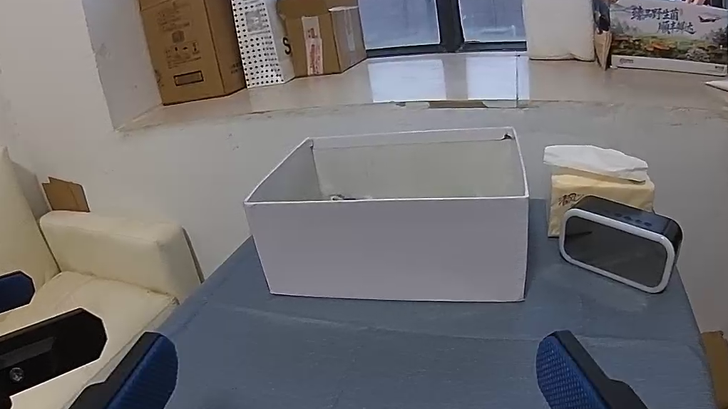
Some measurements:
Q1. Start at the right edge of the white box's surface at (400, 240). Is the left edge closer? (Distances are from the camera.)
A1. No

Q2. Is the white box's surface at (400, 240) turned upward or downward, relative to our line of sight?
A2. Downward

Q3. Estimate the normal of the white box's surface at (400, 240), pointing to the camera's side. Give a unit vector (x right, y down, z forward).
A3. x=-0.23, y=0.47, z=-0.85

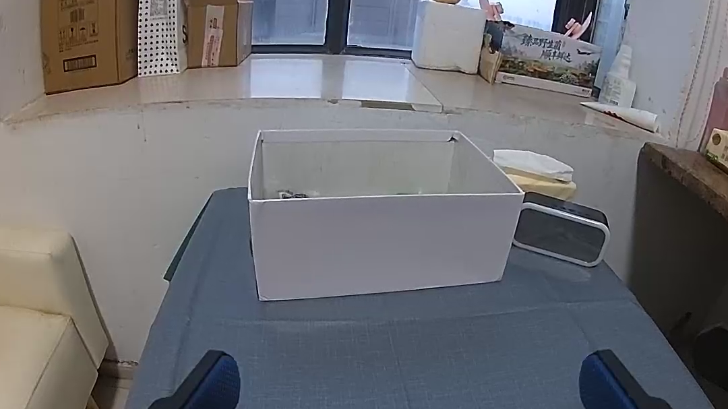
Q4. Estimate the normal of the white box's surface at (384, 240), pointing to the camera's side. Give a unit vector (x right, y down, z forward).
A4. x=0.18, y=0.48, z=-0.86

